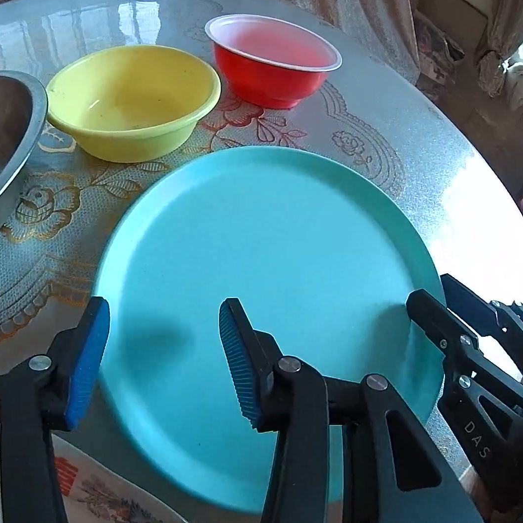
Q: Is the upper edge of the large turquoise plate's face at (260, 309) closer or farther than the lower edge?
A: Farther
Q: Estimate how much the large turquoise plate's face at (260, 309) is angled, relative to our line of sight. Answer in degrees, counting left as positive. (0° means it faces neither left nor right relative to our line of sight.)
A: -18
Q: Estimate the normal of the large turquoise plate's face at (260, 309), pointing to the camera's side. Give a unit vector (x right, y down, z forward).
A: [0.29, -0.43, -0.86]
